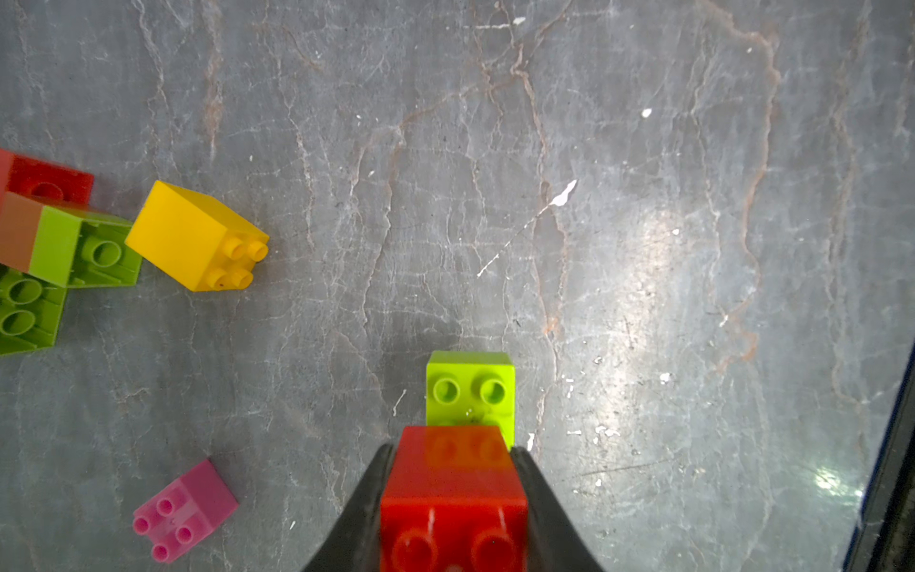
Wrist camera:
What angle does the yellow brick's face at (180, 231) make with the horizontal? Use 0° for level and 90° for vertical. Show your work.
Normal (right, down, forward): [-0.04, 0.05, -1.00]
Up: [-0.04, 0.05, -1.00]
Result: 0°.

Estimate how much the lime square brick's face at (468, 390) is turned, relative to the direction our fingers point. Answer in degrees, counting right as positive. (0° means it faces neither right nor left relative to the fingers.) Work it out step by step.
Normal (right, down, forward): [-0.04, -0.01, -1.00]
Fingers: [-0.01, -0.45, 0.89]
Result: -3

